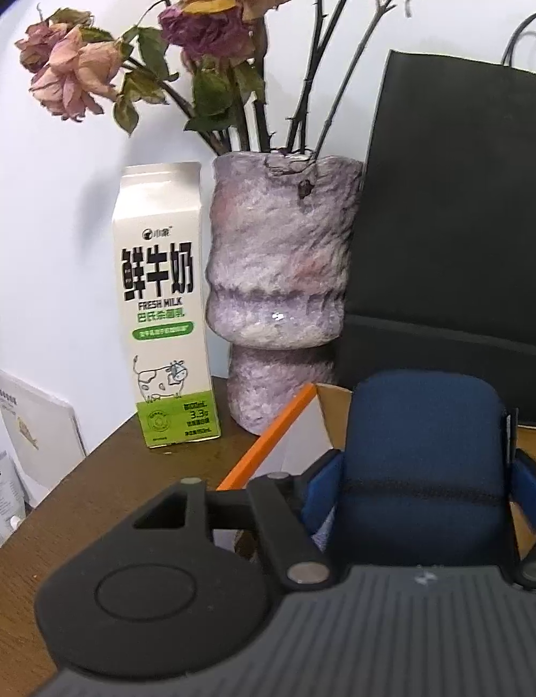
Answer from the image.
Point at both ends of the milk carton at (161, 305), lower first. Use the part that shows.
(185, 446) and (158, 163)

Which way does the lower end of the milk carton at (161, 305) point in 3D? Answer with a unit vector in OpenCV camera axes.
(0.05, 0.93, 0.36)

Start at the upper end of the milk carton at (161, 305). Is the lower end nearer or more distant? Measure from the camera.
more distant

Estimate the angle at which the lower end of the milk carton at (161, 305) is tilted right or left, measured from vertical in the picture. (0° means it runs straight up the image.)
right by 5°

